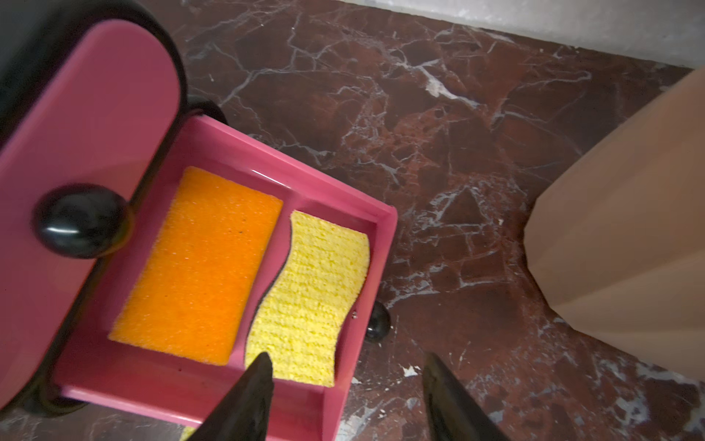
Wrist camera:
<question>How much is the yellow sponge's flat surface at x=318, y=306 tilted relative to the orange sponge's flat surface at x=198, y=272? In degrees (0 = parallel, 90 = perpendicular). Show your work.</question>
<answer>Normal (right, down, forward): [0.28, -0.18, -0.94]
Other normal: [0.32, -0.14, -0.94]
Result: 3 degrees.</answer>
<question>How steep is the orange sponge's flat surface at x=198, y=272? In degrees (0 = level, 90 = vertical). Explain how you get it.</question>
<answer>Normal (right, down, forward): [0.32, -0.14, -0.94]
Up: [0.00, -0.28, -0.96]
Result: 20 degrees.</answer>
